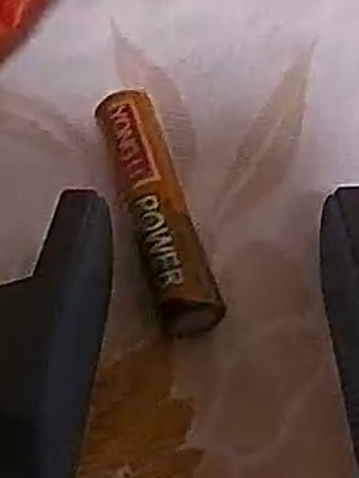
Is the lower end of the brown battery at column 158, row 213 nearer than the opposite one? yep
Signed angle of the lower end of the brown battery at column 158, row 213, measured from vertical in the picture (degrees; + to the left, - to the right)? -19
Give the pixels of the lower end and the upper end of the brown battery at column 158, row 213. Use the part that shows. column 200, row 334 and column 118, row 91
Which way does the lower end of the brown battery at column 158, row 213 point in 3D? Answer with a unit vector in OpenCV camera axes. (0.29, 0.85, -0.45)
